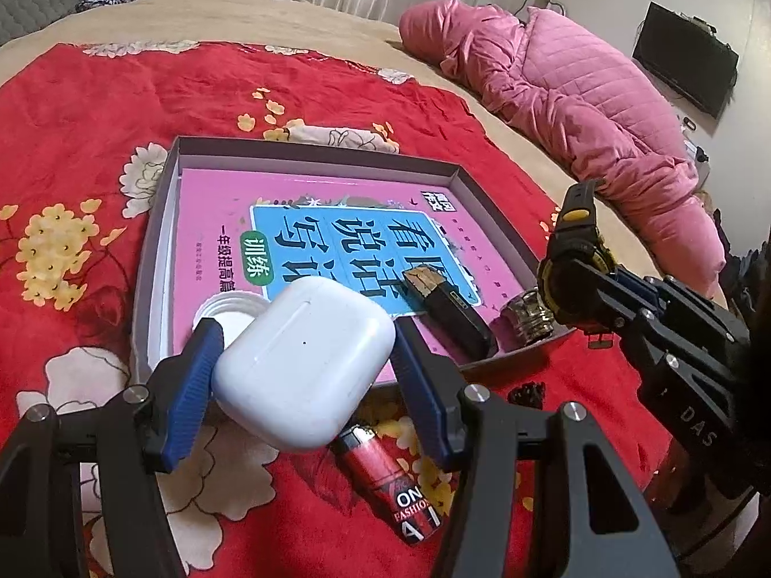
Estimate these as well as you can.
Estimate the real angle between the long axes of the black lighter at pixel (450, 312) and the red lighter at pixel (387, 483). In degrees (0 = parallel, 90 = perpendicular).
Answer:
2 degrees
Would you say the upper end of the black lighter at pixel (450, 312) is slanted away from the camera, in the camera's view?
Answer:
yes
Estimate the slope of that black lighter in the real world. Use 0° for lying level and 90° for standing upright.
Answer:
0 degrees
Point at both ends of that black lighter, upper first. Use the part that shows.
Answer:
(410, 265) and (489, 359)
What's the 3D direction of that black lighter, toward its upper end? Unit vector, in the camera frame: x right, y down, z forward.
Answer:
(-0.61, -0.73, 0.31)
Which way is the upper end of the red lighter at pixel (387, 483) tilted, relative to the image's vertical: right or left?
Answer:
left
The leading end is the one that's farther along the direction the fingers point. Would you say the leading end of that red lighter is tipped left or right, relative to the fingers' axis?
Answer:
left
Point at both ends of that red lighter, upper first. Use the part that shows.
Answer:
(345, 429) and (431, 535)
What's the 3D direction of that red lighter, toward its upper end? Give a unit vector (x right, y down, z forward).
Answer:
(-0.63, -0.71, 0.30)
